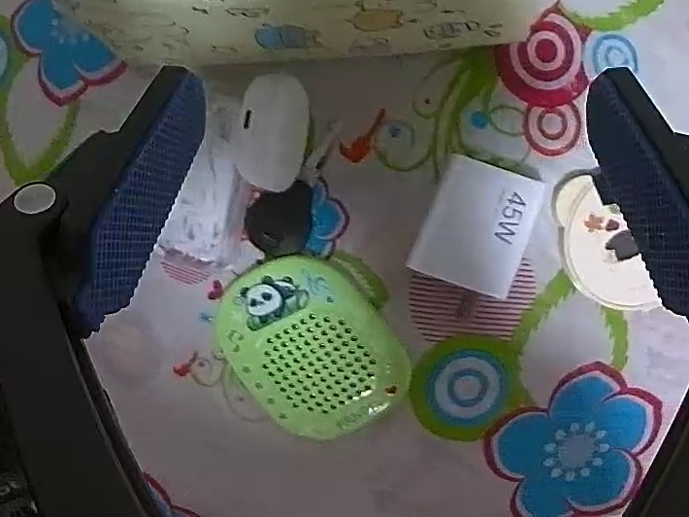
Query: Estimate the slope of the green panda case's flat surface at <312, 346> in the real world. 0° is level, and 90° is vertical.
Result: 0 degrees
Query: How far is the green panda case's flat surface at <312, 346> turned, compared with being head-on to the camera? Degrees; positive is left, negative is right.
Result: 9
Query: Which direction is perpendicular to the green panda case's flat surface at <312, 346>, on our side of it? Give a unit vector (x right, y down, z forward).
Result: [-0.10, 0.05, -0.99]
